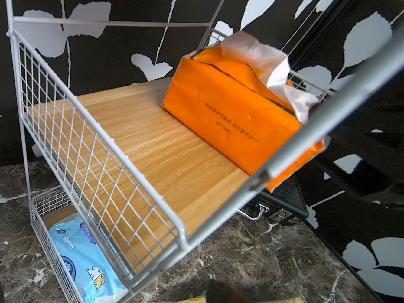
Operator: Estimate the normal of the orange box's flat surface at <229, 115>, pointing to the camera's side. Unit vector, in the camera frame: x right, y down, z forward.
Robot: [-0.36, 0.22, -0.91]
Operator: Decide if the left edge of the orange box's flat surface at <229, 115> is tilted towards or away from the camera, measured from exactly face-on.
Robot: away
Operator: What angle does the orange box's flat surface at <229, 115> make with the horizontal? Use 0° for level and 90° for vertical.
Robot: 82°
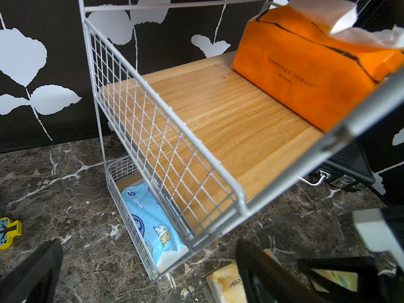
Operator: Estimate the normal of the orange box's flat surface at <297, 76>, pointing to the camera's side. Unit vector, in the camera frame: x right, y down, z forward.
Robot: [-0.75, 0.42, -0.52]
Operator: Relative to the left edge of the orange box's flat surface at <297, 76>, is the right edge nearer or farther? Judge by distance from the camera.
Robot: nearer
